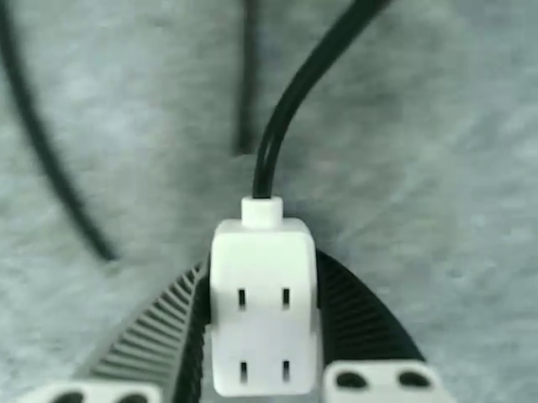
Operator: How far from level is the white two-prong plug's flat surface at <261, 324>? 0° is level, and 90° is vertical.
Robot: 15°
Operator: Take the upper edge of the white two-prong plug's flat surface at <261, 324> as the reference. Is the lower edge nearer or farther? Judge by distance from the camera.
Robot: farther
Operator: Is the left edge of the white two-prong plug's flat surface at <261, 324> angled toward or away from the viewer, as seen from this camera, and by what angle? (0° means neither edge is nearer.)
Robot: 3° away from the viewer
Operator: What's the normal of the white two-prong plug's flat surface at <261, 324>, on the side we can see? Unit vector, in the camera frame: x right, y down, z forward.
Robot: x=-0.03, y=0.17, z=-0.98
